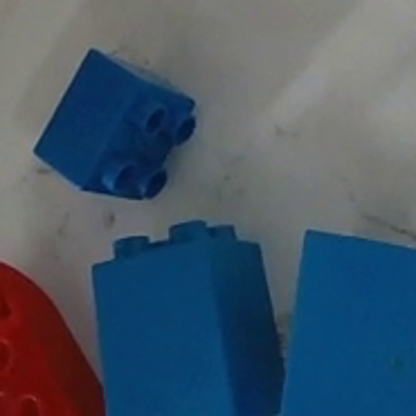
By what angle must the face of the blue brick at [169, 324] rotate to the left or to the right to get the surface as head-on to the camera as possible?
turn it 29 degrees right

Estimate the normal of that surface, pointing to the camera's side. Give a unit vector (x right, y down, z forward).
x=-0.45, y=-0.07, z=-0.89

